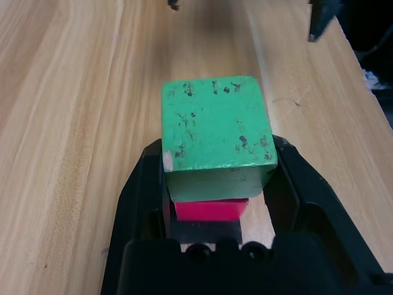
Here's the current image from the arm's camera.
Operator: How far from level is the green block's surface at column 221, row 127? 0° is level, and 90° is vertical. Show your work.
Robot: Normal (right, down, forward): (0.00, -0.44, -0.90)
Up: (0.02, -0.48, -0.87)
Result: 3 degrees
